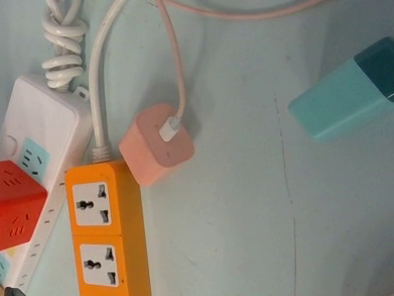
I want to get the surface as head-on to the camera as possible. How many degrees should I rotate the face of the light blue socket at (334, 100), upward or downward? Turn it upward by 7°
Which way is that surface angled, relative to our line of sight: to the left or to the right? To the left
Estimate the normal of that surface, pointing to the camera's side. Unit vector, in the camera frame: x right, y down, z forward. (-0.51, 0.18, -0.84)
